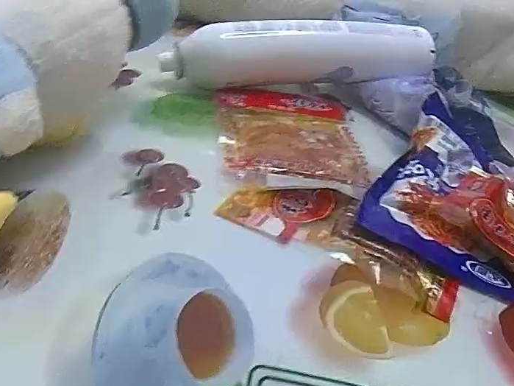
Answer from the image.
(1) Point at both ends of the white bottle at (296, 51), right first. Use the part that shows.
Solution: (434, 55) and (159, 64)
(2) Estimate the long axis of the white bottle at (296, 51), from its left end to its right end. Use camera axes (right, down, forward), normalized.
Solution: [0.96, -0.12, 0.24]
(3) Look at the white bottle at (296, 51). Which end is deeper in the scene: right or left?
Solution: the right end
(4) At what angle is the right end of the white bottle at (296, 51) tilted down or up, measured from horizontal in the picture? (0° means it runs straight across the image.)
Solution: 2 degrees up
